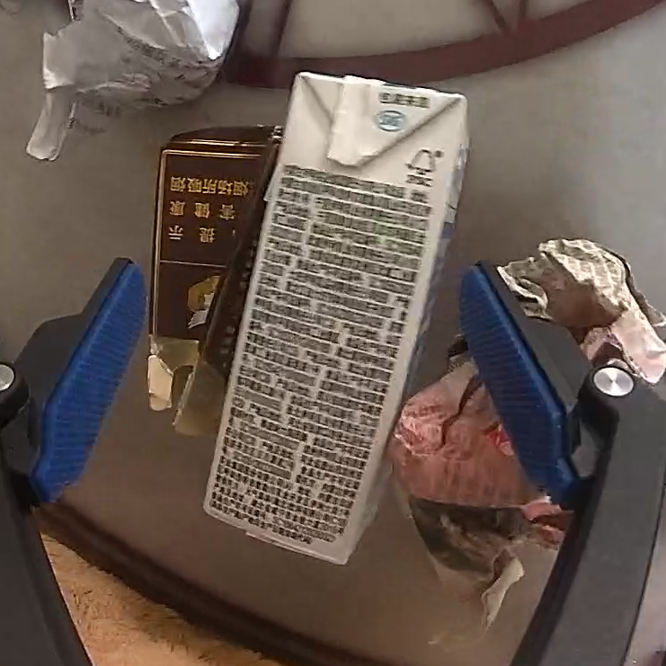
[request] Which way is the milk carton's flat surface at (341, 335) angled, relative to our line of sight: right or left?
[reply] left
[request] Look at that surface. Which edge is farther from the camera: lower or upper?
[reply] the lower edge
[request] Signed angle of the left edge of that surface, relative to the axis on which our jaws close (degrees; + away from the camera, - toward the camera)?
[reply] 18
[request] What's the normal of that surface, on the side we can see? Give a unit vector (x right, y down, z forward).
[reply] x=-0.25, y=0.16, z=-0.95
